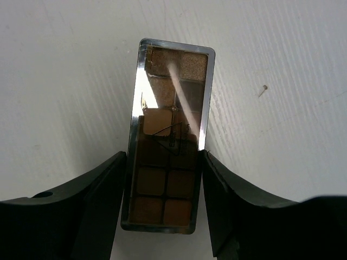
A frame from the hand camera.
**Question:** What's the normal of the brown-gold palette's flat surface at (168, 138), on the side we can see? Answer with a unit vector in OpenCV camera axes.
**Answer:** x=0.07, y=0.02, z=-1.00

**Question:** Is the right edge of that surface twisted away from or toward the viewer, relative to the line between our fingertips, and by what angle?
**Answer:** Away by 4 degrees.

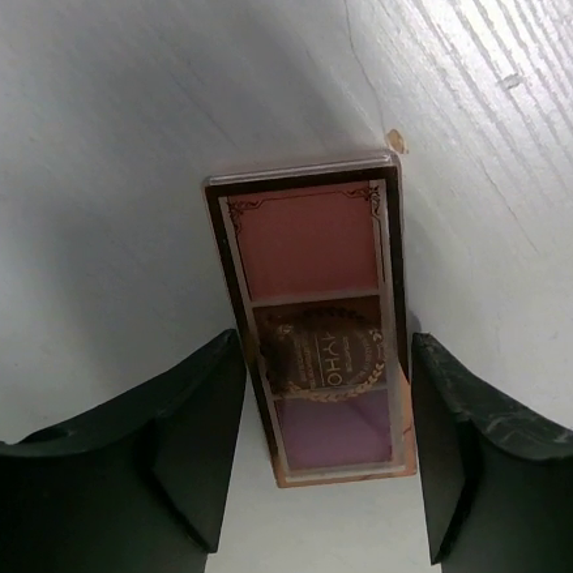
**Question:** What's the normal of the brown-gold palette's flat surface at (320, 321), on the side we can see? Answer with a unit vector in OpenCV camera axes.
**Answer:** x=-0.06, y=0.47, z=-0.88

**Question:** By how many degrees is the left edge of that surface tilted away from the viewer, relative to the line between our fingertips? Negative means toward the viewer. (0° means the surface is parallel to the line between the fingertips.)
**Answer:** -3

